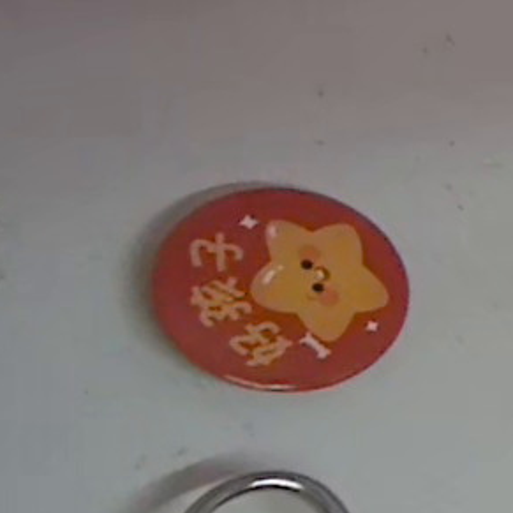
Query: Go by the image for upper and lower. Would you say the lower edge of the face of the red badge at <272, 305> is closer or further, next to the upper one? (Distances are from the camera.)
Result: closer
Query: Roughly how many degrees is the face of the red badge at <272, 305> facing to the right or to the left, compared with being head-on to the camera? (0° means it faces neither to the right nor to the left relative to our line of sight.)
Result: to the right by 28 degrees
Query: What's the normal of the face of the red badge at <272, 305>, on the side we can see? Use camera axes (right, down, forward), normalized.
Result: [0.42, -0.44, -0.80]
